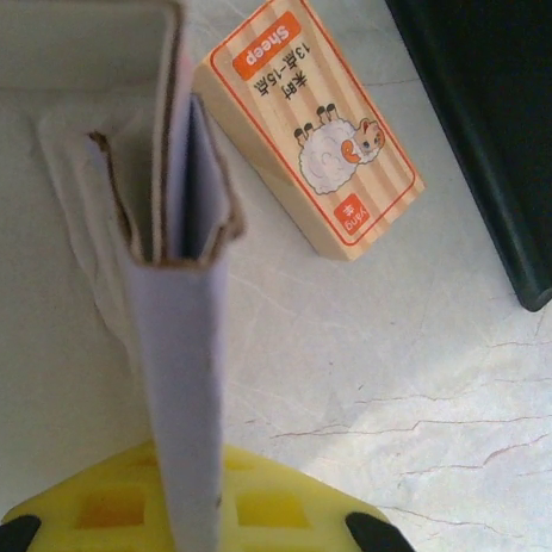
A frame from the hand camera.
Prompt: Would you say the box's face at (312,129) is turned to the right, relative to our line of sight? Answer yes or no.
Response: Yes

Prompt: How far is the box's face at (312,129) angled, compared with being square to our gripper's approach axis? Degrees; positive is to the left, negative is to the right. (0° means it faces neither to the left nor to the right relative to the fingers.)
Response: -16

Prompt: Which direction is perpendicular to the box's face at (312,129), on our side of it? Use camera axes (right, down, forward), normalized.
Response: x=0.44, y=0.13, z=-0.89

